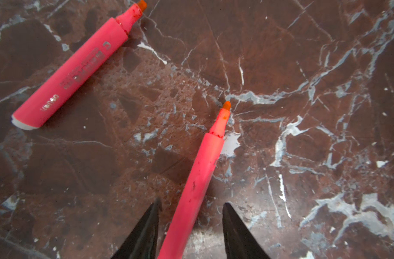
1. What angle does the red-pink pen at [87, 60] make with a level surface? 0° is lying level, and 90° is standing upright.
1°
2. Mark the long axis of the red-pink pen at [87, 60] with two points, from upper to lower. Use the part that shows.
[145, 2] and [19, 128]
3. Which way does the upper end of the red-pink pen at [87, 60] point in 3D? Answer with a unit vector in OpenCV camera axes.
[0.70, -0.71, 0.06]
